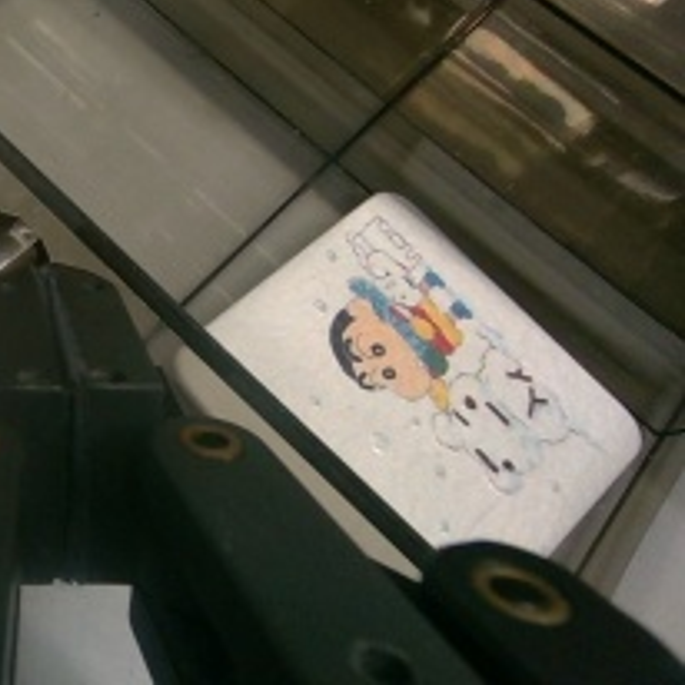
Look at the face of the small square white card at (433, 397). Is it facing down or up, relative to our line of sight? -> up
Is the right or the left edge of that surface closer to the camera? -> left
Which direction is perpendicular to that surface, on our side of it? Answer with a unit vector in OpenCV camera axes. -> (0.47, -0.30, -0.83)
